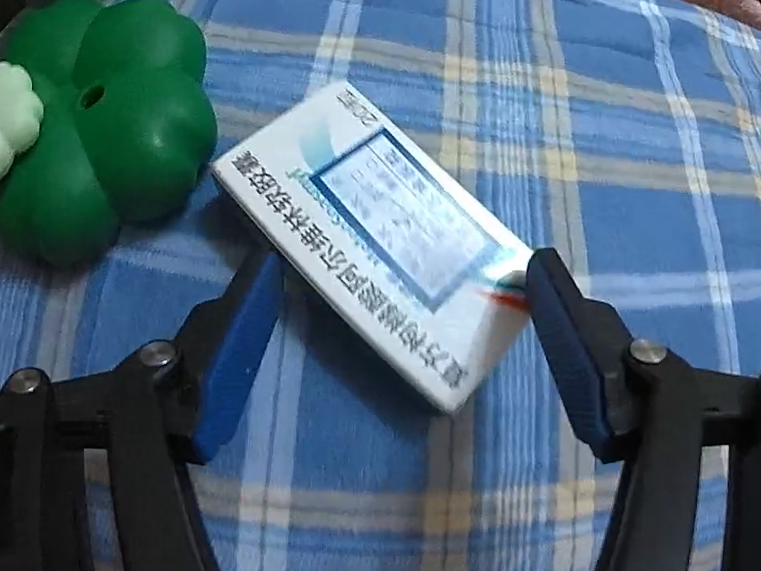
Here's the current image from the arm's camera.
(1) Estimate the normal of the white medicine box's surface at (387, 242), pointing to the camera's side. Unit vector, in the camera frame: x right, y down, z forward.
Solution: x=0.18, y=-0.29, z=-0.94
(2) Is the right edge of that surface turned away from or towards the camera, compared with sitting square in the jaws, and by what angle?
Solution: away from the camera by 13°
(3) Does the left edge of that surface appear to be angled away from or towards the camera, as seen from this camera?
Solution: towards the camera
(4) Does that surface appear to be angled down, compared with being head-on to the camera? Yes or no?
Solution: no
